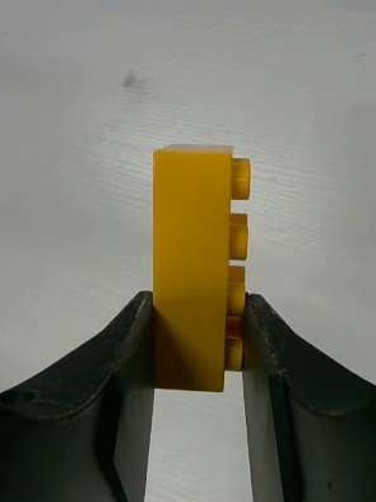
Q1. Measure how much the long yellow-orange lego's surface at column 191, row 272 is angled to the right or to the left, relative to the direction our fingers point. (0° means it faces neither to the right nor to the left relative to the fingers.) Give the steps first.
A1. Normal (right, down, forward): x=-0.12, y=0.23, z=-0.97
Fingers: x=0.02, y=-0.78, z=0.63
Result: to the left by 6°

